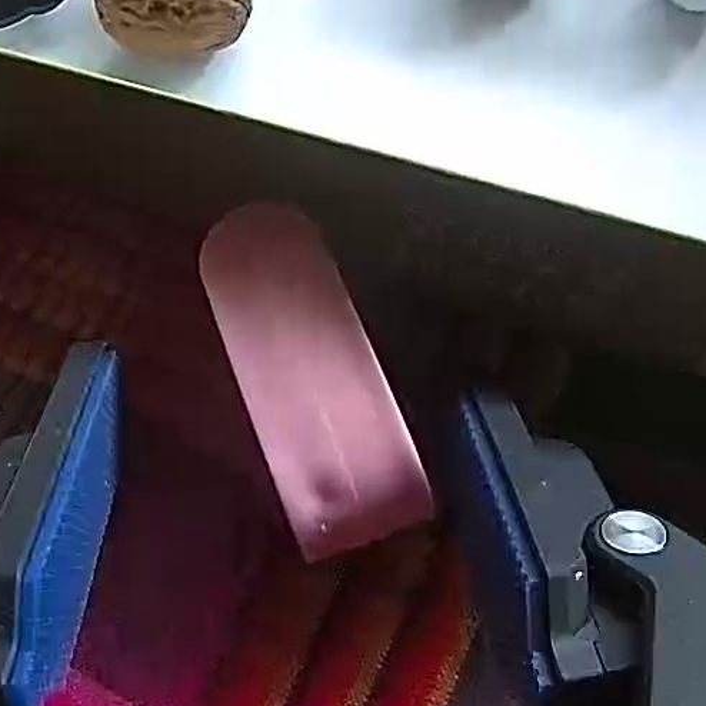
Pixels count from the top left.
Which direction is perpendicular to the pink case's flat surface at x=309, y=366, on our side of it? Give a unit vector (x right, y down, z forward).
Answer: x=-0.03, y=-0.33, z=-0.94
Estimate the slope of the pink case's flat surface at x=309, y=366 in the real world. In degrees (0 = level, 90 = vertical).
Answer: 6 degrees
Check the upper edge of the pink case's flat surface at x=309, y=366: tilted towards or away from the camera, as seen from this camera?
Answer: away
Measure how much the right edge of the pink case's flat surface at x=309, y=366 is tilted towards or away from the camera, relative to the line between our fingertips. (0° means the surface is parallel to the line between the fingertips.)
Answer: 7 degrees towards
